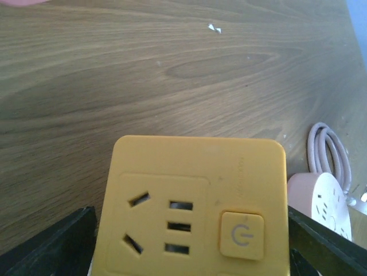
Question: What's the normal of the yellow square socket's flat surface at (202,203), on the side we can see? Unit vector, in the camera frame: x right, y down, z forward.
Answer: (-0.06, -0.29, -0.95)

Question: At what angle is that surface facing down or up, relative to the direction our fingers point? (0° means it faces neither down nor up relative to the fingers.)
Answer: 42 degrees up

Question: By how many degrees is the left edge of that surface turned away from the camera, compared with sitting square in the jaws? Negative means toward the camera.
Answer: 3

